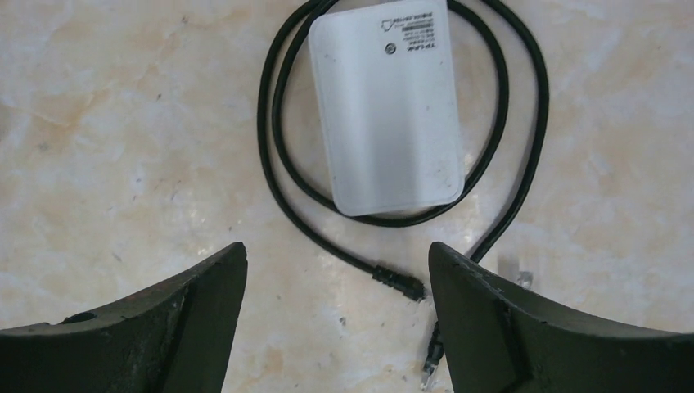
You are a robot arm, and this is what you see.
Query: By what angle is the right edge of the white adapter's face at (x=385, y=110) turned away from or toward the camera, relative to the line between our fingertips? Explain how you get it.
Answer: Normal (right, down, forward): (-0.09, 0.17, -0.98)
Line between the fingertips: (1.00, 0.01, 0.01)
Result: toward the camera by 6°
